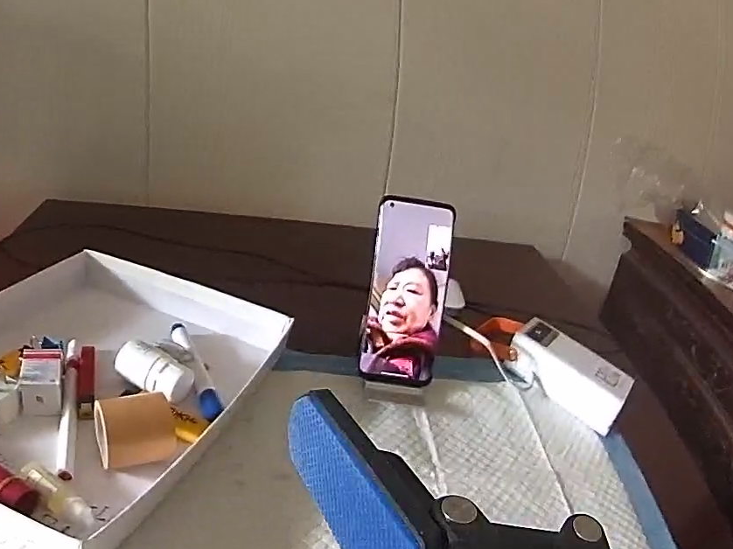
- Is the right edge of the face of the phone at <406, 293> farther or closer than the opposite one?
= farther
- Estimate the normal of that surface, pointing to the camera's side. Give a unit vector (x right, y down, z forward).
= x=0.15, y=-0.01, z=-0.99
